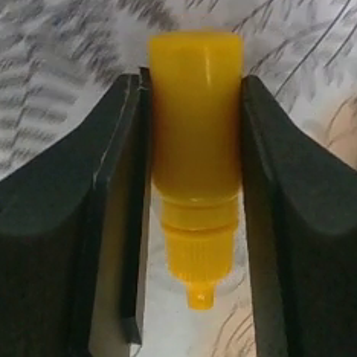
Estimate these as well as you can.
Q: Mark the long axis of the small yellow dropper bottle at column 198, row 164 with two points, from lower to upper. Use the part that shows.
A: column 204, row 310 and column 192, row 31
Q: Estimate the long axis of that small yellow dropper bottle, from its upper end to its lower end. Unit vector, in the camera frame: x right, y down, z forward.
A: x=0.05, y=0.94, z=0.35
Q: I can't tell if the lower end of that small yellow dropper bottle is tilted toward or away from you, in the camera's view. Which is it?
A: Away.
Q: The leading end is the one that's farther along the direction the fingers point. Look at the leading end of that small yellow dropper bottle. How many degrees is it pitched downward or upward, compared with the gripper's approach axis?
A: Up by 45 deg.
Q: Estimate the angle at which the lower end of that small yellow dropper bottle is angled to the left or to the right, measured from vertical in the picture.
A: Right by 2 deg.
